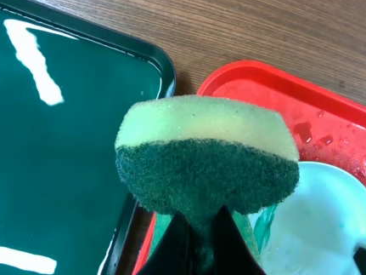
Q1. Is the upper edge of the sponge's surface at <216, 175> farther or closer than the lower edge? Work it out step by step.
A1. Normal (right, down, forward): x=0.02, y=0.47, z=-0.88
Result: closer

